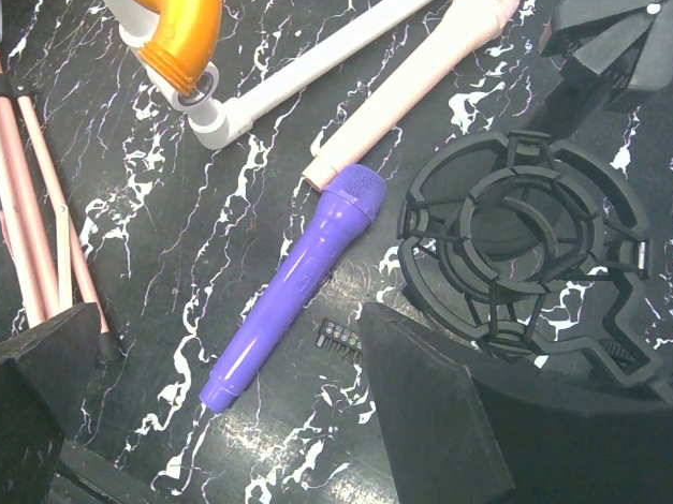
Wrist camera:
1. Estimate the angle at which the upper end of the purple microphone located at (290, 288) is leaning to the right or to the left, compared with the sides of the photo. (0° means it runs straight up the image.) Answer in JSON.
{"direction": "right", "degrees": 34}
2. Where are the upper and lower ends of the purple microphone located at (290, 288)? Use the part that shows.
(370, 169) and (209, 408)
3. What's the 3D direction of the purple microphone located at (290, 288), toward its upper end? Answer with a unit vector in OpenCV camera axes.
(0.55, -0.83, 0.08)
